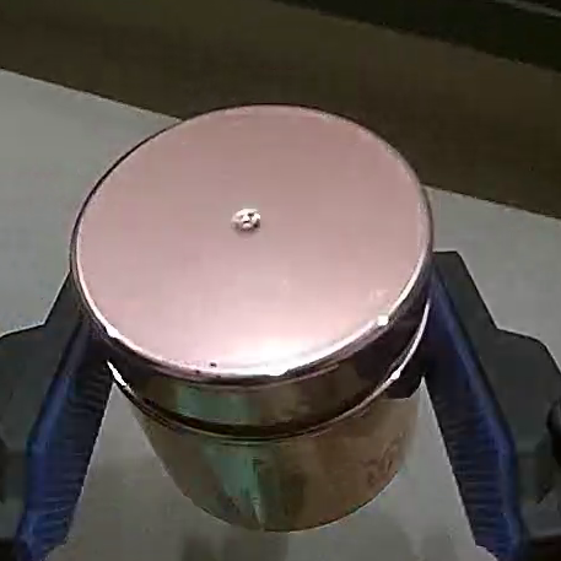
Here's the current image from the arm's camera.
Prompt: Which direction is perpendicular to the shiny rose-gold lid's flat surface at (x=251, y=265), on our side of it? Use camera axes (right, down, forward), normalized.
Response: (-0.09, -0.53, -0.85)

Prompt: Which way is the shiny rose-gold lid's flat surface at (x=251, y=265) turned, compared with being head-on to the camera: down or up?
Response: up

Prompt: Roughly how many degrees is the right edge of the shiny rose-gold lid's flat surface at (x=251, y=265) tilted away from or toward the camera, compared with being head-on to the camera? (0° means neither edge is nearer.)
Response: 8 deg toward the camera

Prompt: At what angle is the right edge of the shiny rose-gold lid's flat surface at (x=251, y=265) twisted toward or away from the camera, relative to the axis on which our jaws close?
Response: 6 deg toward the camera

